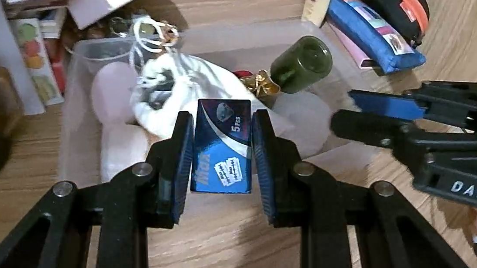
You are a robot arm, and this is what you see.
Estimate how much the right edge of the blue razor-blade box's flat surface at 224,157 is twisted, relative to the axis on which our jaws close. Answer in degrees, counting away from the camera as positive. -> -1
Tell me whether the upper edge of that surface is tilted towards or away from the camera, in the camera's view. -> Away
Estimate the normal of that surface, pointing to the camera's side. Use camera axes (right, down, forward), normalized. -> (0.05, -0.27, -0.96)
